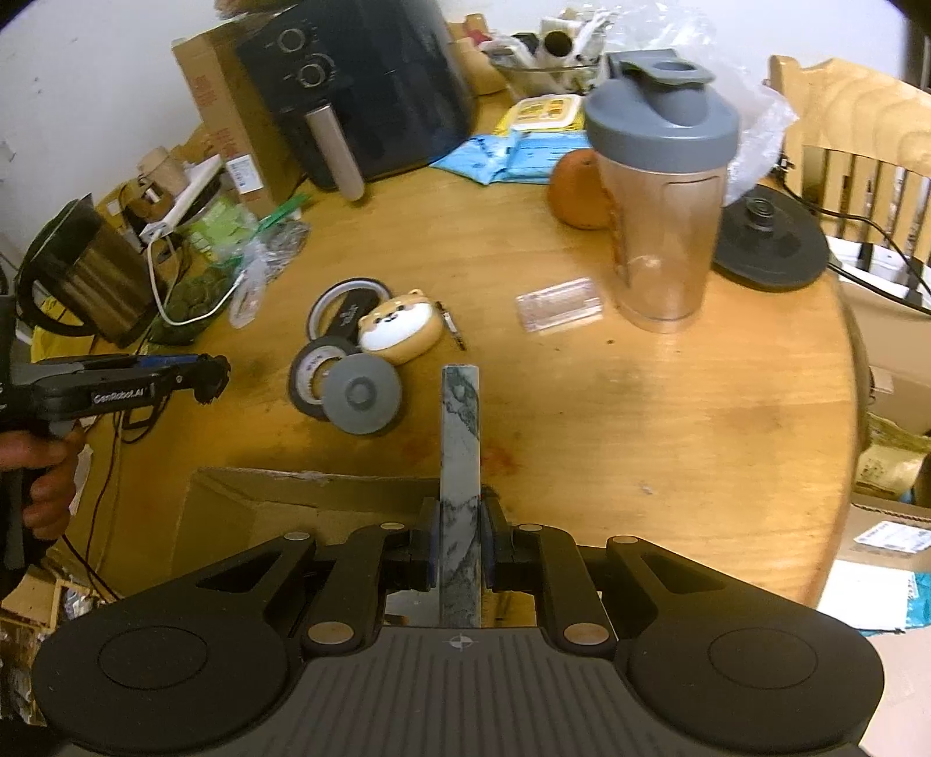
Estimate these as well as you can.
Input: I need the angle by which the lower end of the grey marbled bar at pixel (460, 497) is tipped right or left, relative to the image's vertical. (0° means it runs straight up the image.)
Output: 0°.
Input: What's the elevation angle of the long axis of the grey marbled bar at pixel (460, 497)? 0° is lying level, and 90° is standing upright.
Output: 10°.
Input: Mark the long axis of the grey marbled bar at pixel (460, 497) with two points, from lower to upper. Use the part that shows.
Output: (460, 628) and (460, 365)
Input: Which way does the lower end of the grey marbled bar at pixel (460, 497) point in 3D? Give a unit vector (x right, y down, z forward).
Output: x=0.01, y=0.93, z=-0.38
